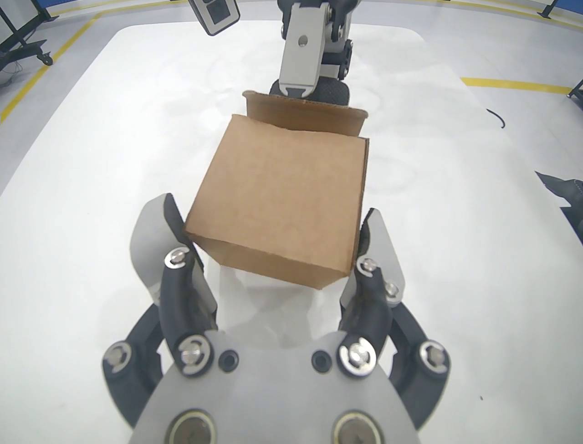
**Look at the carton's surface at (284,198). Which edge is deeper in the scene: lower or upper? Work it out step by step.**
Normal (right, down, forward): (0.05, -0.46, -0.89)
Result: the upper edge

